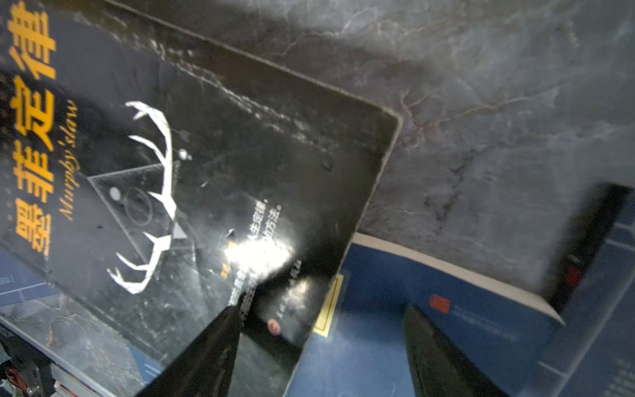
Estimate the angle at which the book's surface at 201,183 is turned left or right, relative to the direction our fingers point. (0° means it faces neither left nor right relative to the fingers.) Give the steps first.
Normal (right, down, forward): x=-0.29, y=0.21, z=-0.93
Fingers: x=0.00, y=-0.48, z=0.88
Result: Left by 17 degrees

